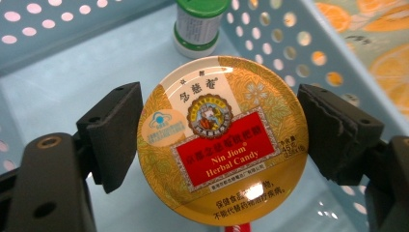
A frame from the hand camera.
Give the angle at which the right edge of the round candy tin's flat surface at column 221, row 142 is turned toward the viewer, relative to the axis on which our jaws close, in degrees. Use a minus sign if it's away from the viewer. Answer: 0
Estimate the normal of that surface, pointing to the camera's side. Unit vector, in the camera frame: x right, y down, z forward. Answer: x=-0.01, y=-0.01, z=-1.00
